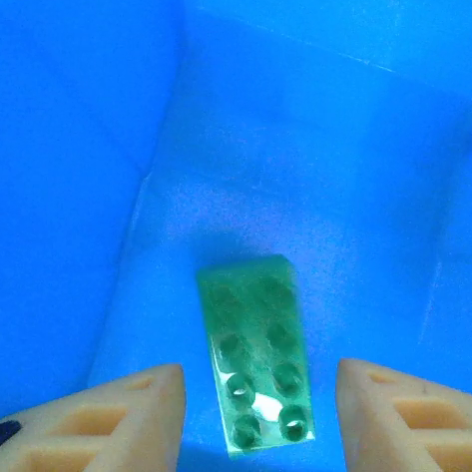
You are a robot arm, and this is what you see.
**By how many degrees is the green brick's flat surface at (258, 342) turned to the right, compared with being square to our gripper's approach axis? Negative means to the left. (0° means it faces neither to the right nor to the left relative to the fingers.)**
7

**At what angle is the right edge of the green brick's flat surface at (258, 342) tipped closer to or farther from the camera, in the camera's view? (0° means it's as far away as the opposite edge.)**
6 degrees farther.

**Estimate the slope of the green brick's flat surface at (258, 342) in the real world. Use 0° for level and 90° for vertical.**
1 degree.

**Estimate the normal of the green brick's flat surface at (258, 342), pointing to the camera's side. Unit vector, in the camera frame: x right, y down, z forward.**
x=0.05, y=-0.04, z=-1.00

